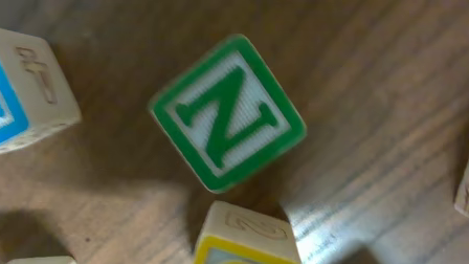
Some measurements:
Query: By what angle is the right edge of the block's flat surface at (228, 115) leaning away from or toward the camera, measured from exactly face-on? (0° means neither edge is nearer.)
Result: toward by 4 deg
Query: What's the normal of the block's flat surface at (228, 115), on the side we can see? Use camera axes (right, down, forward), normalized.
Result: x=-0.05, y=0.11, z=-0.99
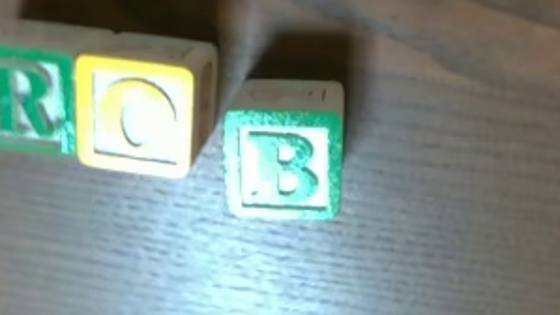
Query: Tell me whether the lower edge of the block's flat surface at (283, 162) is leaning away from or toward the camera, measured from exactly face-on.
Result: away
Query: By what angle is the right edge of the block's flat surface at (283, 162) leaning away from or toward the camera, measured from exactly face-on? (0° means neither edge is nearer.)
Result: toward by 7 deg
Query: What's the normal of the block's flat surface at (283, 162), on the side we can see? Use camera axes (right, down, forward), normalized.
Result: x=-0.11, y=0.37, z=-0.92
